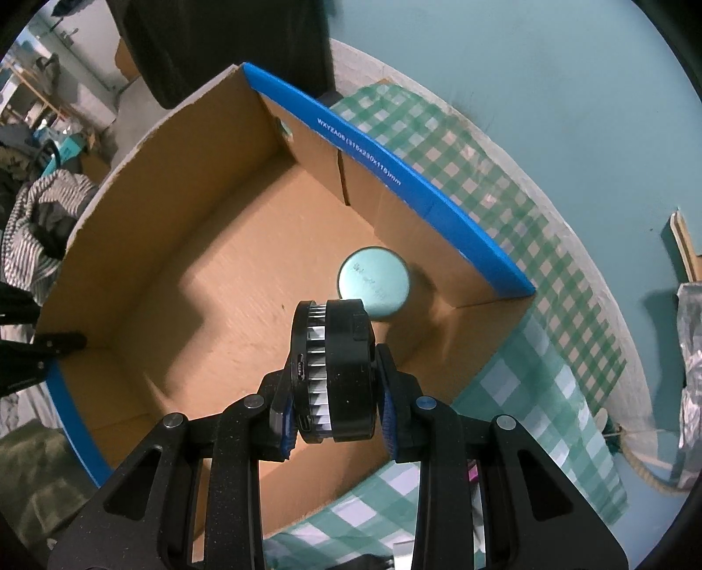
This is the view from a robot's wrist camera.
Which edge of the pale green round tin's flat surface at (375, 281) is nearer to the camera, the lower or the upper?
lower
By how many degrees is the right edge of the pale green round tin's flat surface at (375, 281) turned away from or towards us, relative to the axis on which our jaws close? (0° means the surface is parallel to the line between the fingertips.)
5 degrees towards
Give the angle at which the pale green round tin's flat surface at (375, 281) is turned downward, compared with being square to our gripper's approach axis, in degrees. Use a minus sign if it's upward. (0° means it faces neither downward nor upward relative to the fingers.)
-23
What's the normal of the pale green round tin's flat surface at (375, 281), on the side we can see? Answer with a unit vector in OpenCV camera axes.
(-0.04, -0.14, -0.99)
